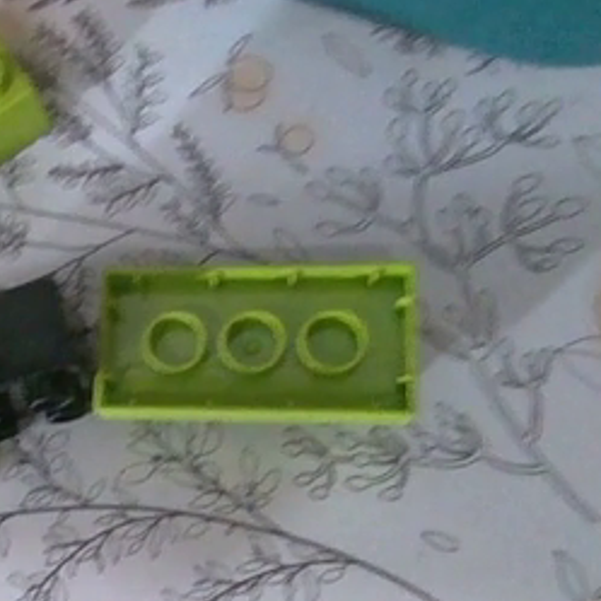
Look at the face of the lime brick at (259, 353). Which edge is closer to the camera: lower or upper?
The lower edge.
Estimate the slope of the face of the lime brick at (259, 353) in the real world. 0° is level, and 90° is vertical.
2 degrees.
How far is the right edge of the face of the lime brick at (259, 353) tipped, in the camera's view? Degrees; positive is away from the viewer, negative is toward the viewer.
-2
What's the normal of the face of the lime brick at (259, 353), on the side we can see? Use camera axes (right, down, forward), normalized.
[0.00, -0.32, -0.95]
